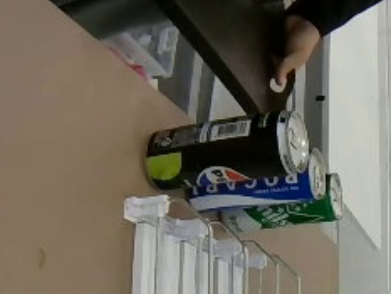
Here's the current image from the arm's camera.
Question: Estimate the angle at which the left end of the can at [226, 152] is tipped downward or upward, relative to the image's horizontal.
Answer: down by 8 degrees

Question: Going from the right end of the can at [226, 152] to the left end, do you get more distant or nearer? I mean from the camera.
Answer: more distant

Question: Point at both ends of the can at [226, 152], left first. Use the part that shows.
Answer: [145, 164] and [307, 142]

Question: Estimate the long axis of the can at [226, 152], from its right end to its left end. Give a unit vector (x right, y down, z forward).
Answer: [-0.90, 0.13, 0.42]

